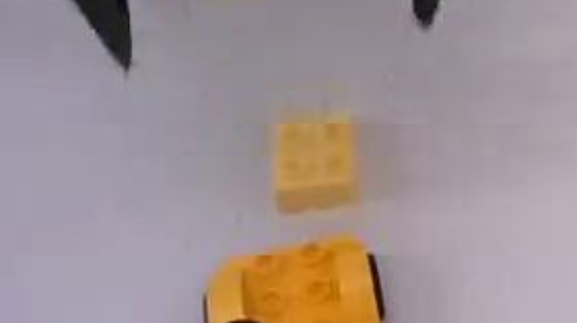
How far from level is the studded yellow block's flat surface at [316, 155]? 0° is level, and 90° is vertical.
2 degrees
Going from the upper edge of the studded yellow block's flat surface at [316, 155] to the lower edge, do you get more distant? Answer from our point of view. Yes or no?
no
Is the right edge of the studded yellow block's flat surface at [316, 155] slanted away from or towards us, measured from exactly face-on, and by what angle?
towards by 7 degrees
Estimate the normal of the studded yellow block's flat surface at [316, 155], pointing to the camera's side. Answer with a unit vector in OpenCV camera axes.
x=-0.13, y=-0.53, z=-0.84
